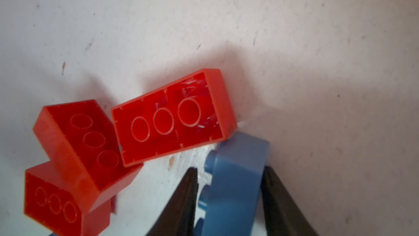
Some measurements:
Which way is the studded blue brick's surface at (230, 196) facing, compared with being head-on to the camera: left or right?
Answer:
left
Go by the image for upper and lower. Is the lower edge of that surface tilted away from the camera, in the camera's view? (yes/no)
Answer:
yes
